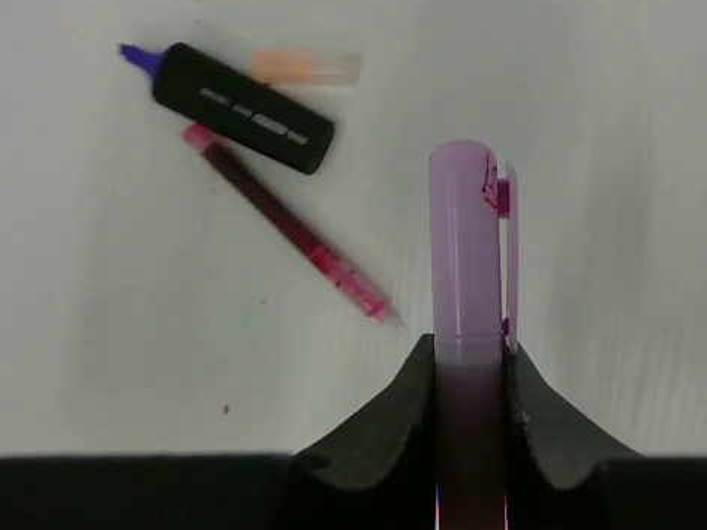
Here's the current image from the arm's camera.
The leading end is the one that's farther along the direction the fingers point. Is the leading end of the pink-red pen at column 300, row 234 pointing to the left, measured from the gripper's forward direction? Yes
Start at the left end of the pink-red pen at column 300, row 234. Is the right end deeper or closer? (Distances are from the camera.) Closer
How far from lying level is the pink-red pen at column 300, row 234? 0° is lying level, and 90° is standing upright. 2 deg
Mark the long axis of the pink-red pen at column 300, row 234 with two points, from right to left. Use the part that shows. column 401, row 329 and column 189, row 128
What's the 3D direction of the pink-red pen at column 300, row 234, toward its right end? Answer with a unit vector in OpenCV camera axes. (0.70, 0.67, -0.23)
